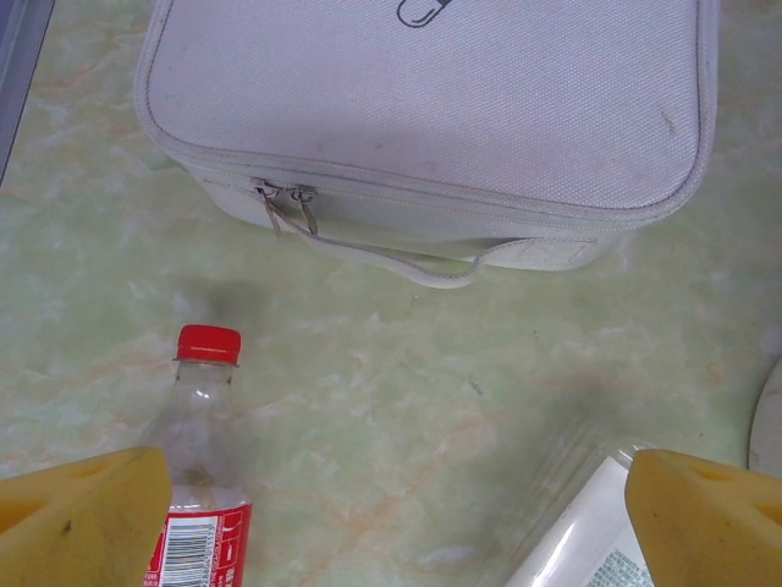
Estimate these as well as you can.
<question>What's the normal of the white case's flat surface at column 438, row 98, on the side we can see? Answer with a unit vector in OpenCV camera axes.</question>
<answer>x=-0.01, y=-0.22, z=-0.97</answer>
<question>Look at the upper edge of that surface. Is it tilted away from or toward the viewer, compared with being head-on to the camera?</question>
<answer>Away from the viewer</answer>
